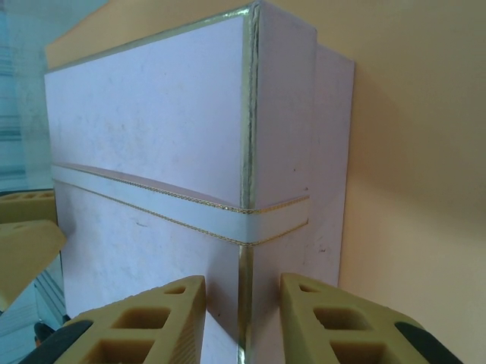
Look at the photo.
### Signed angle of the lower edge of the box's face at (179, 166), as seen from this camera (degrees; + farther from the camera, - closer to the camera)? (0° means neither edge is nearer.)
9

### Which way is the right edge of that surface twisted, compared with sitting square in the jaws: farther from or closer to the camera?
closer

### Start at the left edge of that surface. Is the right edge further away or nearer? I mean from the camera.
nearer

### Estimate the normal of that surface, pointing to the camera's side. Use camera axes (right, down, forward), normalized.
(-0.65, 0.13, -0.75)

